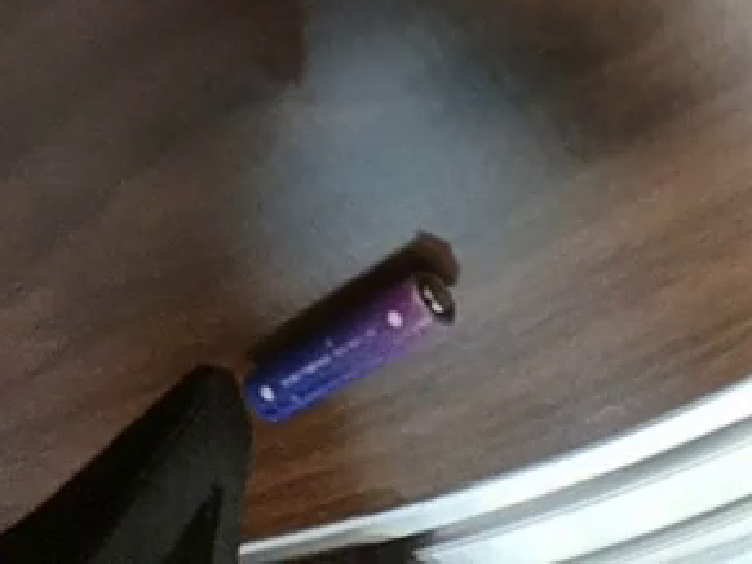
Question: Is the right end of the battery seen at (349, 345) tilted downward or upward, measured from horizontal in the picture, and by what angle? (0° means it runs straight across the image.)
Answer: up by 31 degrees

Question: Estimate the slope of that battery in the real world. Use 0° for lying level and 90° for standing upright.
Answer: 3 degrees

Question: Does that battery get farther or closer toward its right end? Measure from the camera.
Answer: closer

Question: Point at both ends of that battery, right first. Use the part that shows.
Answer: (447, 284) and (250, 404)

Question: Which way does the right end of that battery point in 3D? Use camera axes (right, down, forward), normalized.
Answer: x=0.67, y=-0.45, z=-0.59

